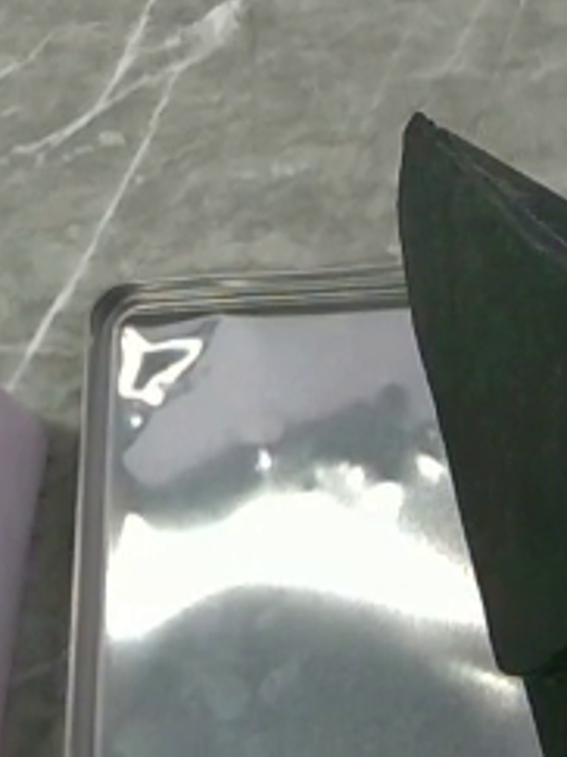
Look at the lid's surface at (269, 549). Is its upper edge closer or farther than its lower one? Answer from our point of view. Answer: Farther.
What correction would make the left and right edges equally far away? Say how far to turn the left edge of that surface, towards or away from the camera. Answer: Turn it towards the camera by 10 deg.
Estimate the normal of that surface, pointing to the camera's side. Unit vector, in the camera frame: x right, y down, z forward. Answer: [-0.16, -0.29, -0.95]
